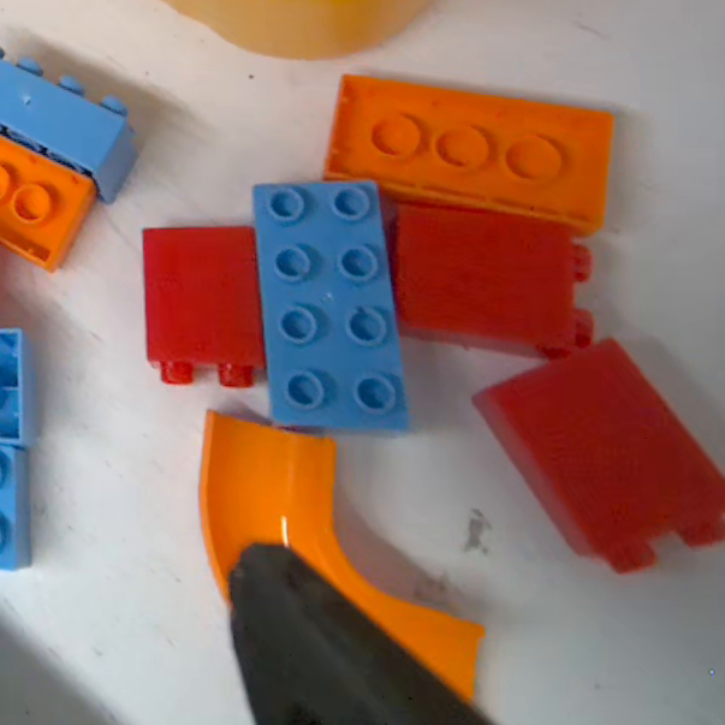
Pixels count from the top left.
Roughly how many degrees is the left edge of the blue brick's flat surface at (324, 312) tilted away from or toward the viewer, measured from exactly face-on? 6° toward the viewer
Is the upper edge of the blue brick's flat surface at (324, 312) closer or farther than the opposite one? Farther
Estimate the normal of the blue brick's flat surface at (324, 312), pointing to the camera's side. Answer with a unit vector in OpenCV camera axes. x=0.13, y=-0.15, z=-0.98
